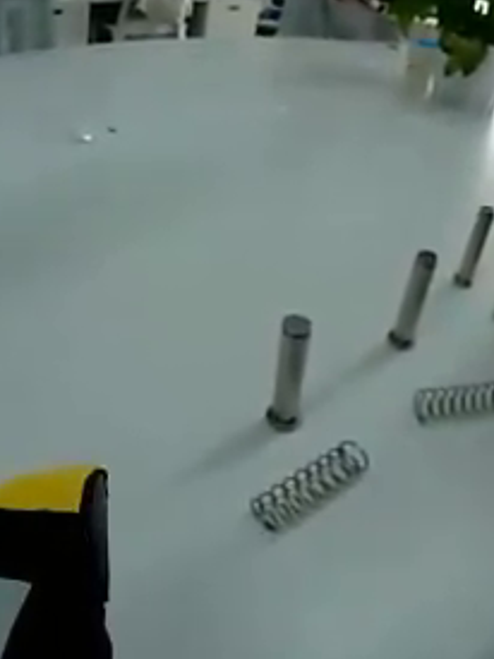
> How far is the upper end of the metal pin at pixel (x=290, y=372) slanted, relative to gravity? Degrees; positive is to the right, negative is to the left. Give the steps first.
Ends: upper (x=298, y=314); lower (x=283, y=430)
Axis, lower to upper (right, down, forward): x=0.05, y=-0.76, z=-0.64
Up: x=0.05, y=-0.76, z=-0.64
Result: 0
